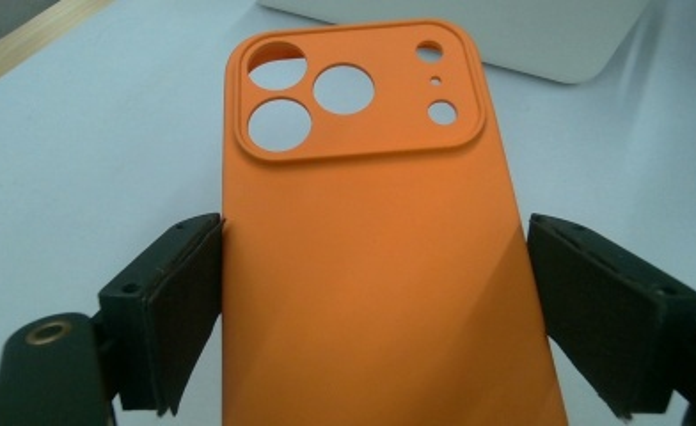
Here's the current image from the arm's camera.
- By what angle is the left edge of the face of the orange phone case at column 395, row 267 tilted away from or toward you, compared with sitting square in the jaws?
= 1° away
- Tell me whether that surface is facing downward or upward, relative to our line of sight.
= up
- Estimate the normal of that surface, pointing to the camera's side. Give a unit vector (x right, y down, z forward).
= x=0.02, y=-0.30, z=-0.96
